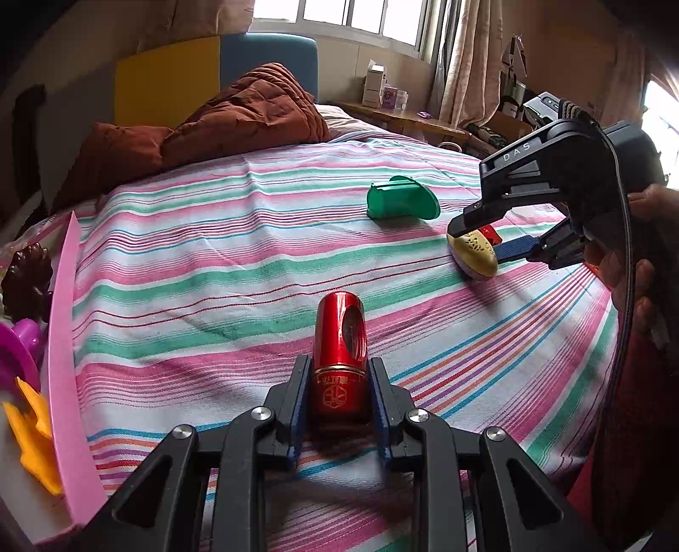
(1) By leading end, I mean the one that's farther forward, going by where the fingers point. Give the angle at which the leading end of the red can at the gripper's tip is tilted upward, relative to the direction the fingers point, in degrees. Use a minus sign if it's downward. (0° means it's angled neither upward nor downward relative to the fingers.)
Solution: 34
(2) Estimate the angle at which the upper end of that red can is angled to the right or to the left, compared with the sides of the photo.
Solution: right by 2°
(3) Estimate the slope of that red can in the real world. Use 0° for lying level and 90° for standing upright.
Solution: 4°
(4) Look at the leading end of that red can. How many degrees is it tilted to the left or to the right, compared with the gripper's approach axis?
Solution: right by 3°
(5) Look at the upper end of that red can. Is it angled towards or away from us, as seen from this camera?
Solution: away
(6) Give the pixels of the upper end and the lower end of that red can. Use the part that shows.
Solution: (341, 291) and (336, 421)
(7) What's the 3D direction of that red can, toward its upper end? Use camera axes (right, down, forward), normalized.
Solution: [0.03, -0.70, 0.71]
